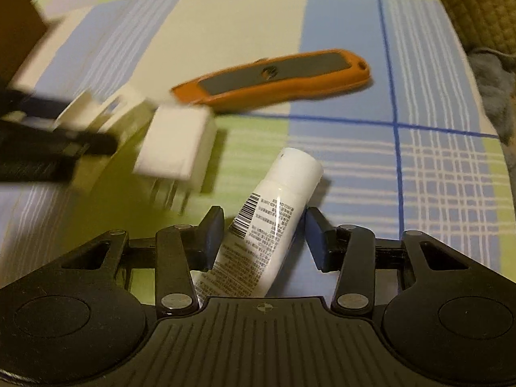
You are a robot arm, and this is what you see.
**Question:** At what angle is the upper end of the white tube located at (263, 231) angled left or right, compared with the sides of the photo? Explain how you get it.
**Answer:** Ends: upper (302, 151); lower (222, 308)
Result: 27° right

